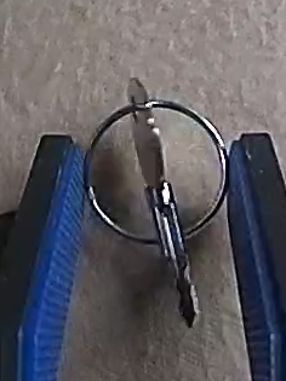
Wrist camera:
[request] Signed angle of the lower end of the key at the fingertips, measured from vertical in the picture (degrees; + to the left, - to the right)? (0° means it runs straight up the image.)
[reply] -14
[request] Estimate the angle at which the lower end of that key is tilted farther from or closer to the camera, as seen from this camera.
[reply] closer by 3 degrees
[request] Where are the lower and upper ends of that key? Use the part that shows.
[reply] (193, 325) and (131, 79)
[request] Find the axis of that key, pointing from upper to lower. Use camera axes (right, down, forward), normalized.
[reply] [0.23, 0.97, -0.07]
